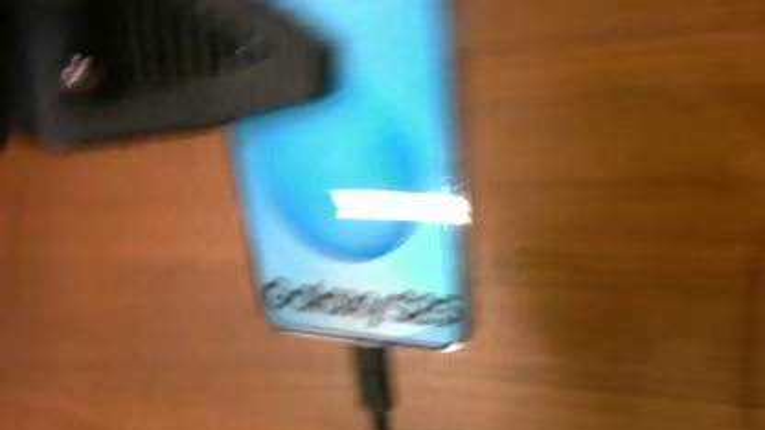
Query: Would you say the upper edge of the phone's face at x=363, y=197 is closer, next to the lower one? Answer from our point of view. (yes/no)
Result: Yes
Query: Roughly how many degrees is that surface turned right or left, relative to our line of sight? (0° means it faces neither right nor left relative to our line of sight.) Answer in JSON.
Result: {"direction": "left", "degrees": 38}
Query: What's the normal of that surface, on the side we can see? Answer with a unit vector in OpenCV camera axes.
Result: x=-0.58, y=0.15, z=-0.80
